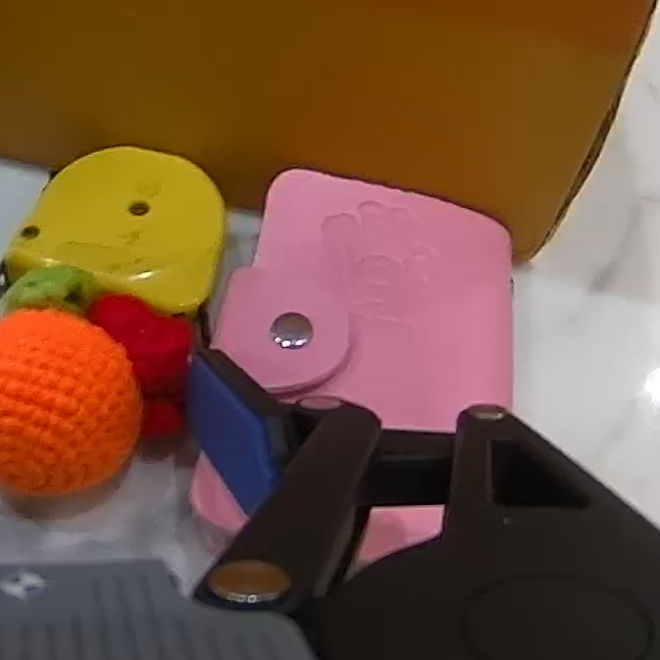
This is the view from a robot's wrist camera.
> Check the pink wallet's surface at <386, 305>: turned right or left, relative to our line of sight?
right
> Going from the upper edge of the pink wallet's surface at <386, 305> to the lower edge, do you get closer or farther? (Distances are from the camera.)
closer
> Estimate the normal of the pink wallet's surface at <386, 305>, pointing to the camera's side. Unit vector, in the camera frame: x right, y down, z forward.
x=0.25, y=-0.47, z=-0.85
